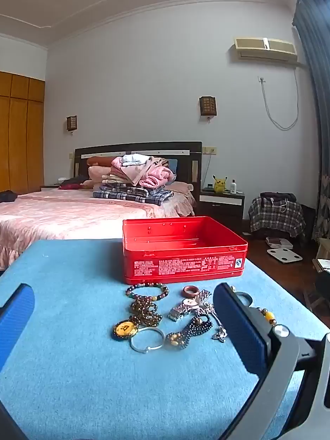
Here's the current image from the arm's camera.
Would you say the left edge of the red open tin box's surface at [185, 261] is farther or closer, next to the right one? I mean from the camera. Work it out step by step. Normal (right, down, forward): x=0.20, y=0.24, z=-0.95
Result: Closer.
